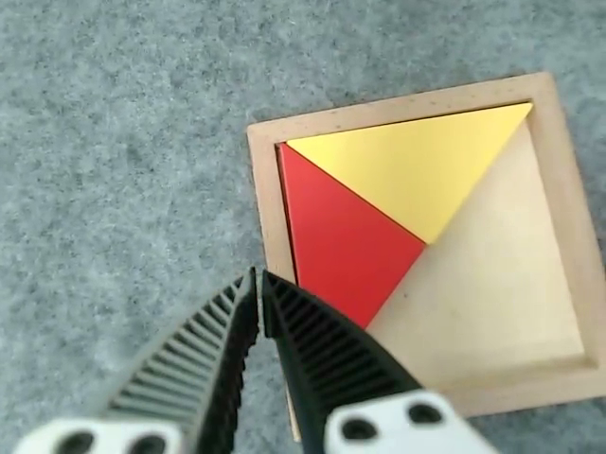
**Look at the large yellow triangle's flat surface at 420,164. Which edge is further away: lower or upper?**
Upper

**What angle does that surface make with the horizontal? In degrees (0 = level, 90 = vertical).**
0 deg

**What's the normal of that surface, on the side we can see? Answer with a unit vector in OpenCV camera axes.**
x=-0.05, y=-0.15, z=-0.99

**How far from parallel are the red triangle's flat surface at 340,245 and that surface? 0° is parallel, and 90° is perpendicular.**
1 deg

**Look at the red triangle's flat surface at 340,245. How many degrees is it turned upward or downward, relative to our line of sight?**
Up by 6 deg

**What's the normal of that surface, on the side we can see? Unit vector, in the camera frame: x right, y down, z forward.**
x=-0.06, y=-0.14, z=-0.99

